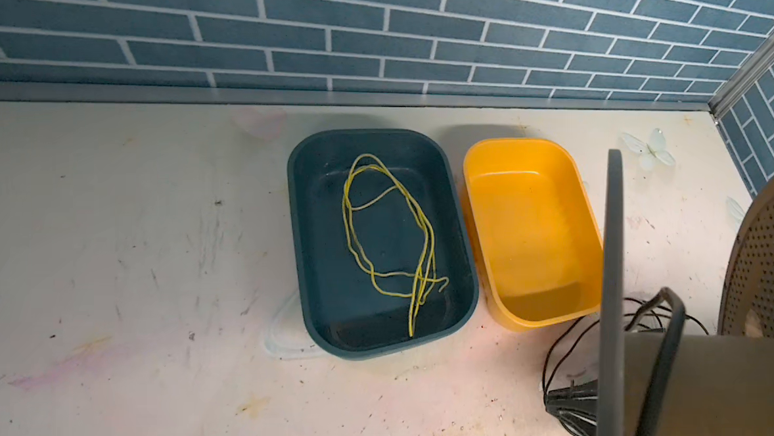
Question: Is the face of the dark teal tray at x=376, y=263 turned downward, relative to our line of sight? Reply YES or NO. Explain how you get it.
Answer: Normal (right, down, forward): x=0.06, y=-0.44, z=-0.89
Result: NO

